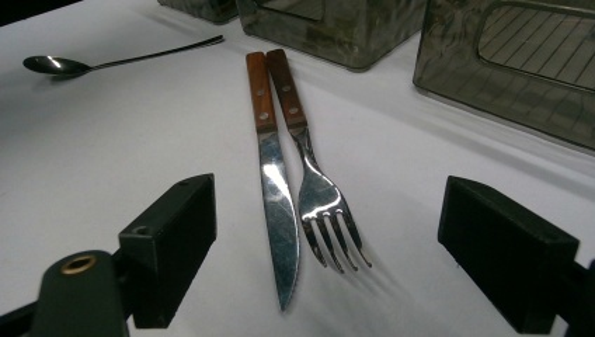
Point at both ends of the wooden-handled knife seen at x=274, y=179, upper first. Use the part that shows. x=255, y=53 and x=294, y=307
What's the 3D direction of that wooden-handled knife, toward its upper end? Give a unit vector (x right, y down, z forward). (-0.17, -0.75, 0.64)
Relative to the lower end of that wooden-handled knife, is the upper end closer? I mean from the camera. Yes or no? no
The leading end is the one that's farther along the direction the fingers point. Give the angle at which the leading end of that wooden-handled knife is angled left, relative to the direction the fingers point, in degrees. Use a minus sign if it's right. 11
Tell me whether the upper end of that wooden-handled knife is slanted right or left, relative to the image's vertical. left
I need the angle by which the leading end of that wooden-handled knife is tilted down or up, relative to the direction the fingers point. up by 32 deg
